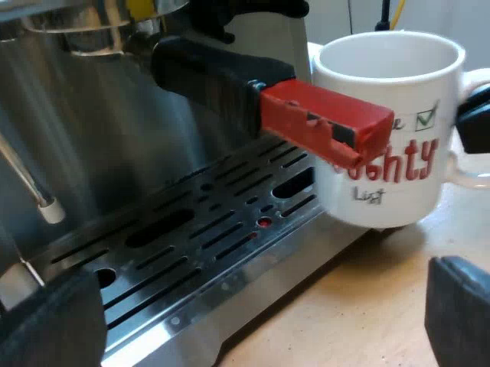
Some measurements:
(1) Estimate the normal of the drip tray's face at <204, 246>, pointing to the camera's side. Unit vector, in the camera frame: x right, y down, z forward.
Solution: (-0.08, -0.82, -0.56)
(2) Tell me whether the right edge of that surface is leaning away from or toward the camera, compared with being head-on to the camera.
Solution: Toward.
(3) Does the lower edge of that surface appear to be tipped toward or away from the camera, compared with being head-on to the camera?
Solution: Toward.
